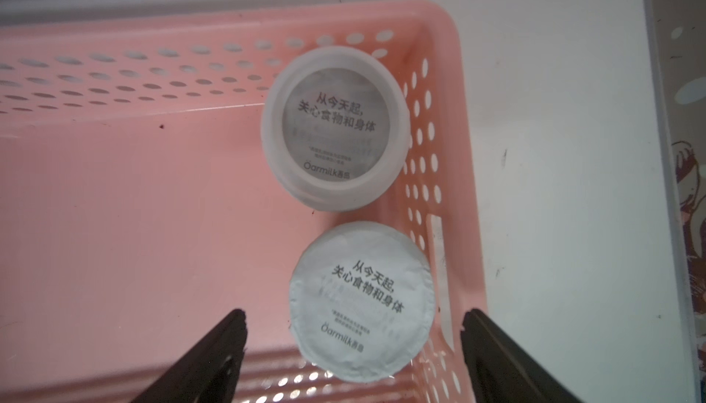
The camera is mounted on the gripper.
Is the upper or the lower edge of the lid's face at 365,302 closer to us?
upper
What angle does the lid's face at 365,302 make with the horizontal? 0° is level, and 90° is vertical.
2 degrees
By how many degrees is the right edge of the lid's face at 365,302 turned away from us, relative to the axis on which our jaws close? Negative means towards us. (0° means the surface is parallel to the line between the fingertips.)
3
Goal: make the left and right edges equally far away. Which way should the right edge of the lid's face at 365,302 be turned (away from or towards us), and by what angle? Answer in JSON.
{"turn": "towards", "degrees": 6}
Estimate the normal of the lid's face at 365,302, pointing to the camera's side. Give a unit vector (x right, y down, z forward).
x=0.05, y=0.08, z=-1.00
